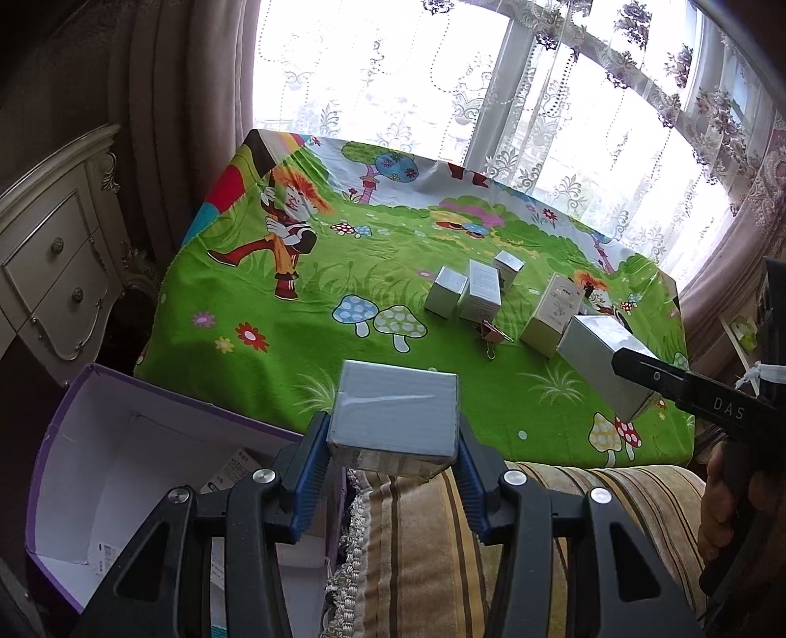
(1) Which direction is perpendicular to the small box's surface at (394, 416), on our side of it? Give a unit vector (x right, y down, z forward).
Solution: (0.07, -0.61, -0.79)
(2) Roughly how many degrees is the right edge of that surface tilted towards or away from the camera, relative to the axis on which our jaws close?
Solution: Away by 3°.
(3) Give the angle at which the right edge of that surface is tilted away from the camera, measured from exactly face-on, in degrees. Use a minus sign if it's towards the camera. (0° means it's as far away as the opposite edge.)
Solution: 5
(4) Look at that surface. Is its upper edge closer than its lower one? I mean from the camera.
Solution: No.
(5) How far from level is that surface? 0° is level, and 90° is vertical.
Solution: 10°.
